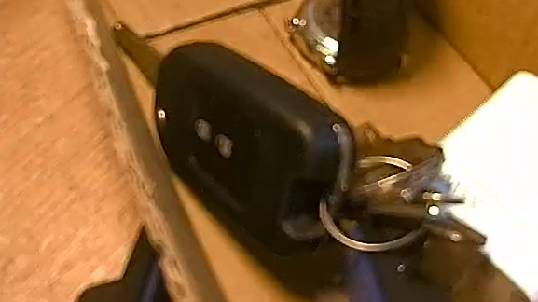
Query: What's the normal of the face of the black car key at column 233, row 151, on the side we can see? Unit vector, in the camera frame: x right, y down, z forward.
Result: (-0.76, 0.14, -0.64)
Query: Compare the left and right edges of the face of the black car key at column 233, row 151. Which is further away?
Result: the left edge
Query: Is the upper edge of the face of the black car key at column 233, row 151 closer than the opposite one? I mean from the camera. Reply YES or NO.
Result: YES
